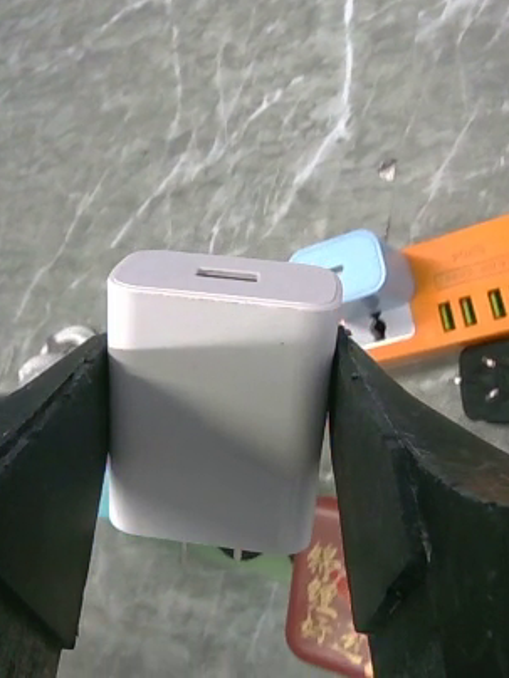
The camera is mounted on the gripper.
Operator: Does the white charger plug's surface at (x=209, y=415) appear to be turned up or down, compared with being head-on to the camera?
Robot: Down
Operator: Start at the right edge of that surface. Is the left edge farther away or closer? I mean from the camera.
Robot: Farther away
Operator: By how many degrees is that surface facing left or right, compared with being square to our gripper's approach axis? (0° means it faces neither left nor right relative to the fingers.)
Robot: Left by 6 deg
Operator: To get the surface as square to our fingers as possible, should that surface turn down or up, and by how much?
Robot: Turn it down by 33 deg
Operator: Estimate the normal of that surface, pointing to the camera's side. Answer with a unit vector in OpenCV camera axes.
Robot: x=-0.08, y=0.39, z=-0.92
